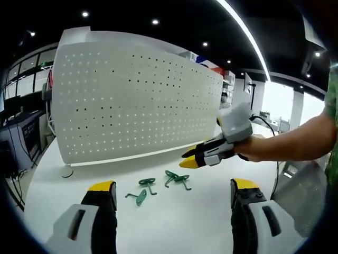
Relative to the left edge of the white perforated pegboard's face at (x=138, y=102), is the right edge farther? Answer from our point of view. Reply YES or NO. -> YES
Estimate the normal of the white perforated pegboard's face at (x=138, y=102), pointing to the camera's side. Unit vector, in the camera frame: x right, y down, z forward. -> [0.54, 0.30, -0.78]
